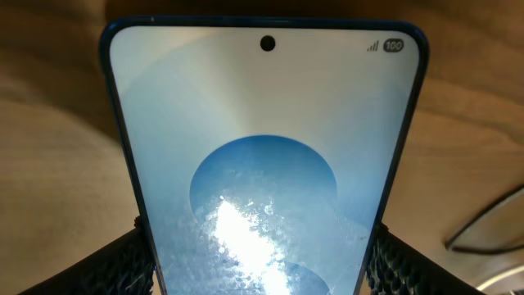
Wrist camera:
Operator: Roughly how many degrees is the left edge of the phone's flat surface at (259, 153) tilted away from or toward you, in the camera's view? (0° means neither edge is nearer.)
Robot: Toward me by 1°.
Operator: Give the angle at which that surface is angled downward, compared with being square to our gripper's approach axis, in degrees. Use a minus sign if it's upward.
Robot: 1
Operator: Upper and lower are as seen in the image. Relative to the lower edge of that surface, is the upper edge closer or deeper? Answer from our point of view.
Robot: Closer.
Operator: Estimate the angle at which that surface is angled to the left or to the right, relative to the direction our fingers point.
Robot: To the right by 2°.
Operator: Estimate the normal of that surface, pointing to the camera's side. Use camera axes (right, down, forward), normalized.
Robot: (0.02, 0.45, -0.89)
